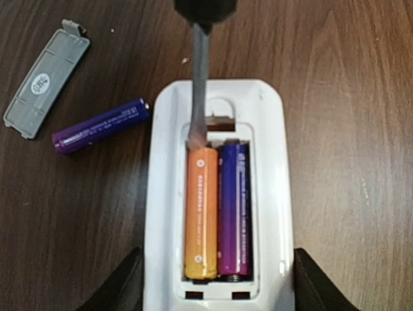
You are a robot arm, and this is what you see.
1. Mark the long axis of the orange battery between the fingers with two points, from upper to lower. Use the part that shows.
[203, 147] and [199, 279]
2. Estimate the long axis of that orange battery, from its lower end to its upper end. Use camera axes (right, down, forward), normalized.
[0.03, -0.96, 0.28]
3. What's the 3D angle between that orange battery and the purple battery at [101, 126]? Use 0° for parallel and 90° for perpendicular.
65 deg.
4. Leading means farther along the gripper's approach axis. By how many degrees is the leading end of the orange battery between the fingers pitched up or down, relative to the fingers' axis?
41 deg up.
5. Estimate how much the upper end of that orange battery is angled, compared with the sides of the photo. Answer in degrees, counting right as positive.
2
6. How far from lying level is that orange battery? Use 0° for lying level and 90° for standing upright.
5 deg.
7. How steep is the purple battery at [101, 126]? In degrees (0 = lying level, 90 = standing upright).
0 deg.
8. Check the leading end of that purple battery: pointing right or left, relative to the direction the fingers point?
Right.
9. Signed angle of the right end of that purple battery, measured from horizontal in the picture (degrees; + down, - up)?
-23
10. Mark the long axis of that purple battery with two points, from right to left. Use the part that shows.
[148, 107] and [54, 146]
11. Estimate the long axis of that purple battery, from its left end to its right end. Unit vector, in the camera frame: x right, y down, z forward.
[0.92, -0.38, 0.06]
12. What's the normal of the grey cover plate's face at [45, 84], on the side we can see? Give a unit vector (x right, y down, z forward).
[-0.04, -0.20, -0.98]
